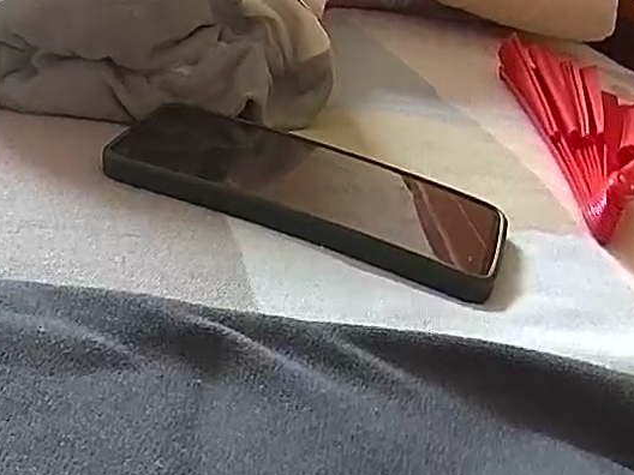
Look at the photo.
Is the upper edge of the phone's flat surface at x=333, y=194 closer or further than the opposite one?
further
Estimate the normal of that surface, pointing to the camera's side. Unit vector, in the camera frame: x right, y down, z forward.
[0.20, -0.87, -0.44]
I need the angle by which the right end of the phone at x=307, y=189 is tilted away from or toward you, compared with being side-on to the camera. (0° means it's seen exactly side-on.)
toward by 13 degrees
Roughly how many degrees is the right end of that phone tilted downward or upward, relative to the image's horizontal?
down by 19 degrees
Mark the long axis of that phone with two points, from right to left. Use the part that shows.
x=500, y=262 and x=107, y=130
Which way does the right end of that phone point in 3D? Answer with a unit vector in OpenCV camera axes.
[0.93, 0.30, -0.19]
